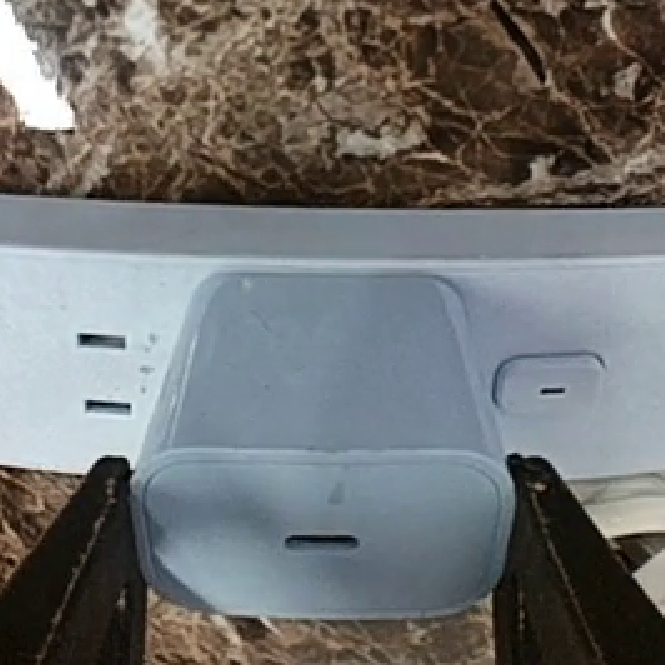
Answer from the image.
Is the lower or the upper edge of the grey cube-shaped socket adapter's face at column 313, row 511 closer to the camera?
The upper edge
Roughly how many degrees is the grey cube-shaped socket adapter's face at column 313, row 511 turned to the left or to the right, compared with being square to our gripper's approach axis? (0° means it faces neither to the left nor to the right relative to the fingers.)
0°
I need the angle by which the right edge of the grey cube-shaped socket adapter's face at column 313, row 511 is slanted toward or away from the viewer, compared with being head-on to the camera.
2° toward the viewer
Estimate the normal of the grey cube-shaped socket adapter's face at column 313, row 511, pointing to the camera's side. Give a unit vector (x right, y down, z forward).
(0.00, 0.49, -0.87)
